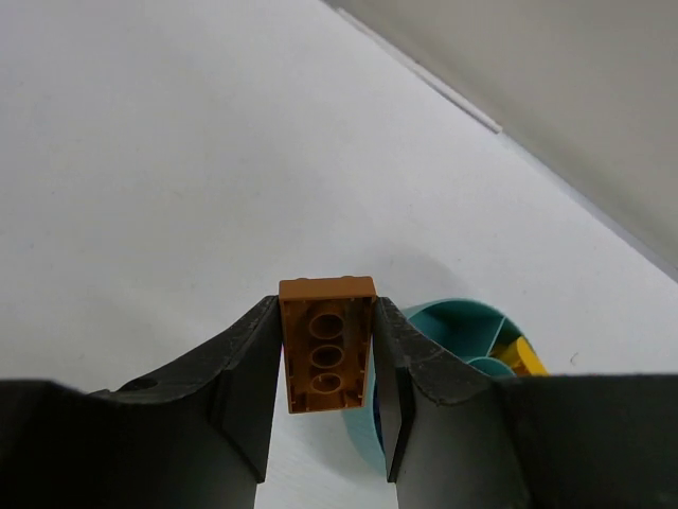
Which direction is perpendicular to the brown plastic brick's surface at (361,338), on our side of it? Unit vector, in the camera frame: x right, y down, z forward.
(0.09, 0.56, -0.82)
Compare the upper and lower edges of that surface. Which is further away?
lower
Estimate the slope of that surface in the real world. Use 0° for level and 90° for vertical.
49 deg
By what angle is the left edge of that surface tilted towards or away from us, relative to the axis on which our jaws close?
towards by 6 deg
